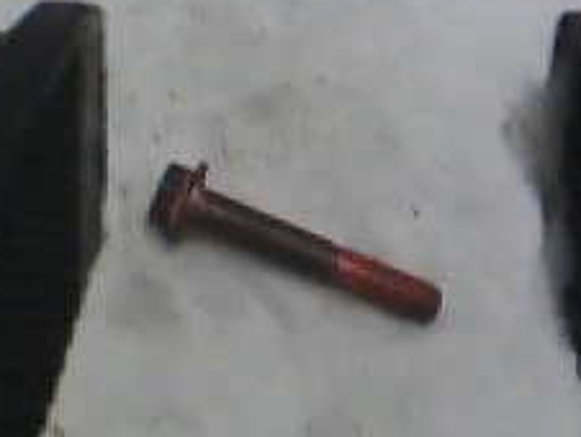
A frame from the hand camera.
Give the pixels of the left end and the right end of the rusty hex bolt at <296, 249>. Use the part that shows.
<156, 192> and <440, 310>
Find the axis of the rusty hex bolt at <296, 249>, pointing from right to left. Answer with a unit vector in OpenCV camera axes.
[-0.92, -0.36, -0.12]
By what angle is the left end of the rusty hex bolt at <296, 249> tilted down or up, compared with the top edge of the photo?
up by 23 deg
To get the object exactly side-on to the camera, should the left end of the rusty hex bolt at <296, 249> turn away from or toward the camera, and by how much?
turn it away from the camera by 8 deg
